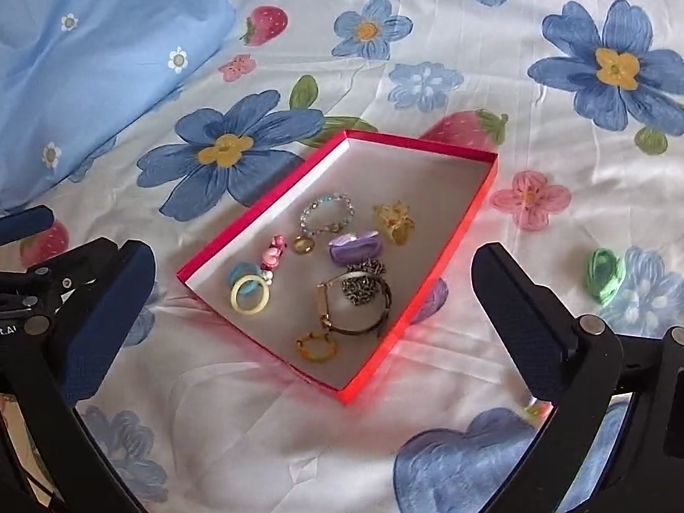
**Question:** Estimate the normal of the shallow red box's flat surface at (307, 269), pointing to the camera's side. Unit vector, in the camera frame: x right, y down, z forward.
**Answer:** x=-0.22, y=-0.64, z=-0.73

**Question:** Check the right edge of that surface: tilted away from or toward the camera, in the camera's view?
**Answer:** Toward.

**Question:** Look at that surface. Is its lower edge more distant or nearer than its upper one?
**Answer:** Nearer.

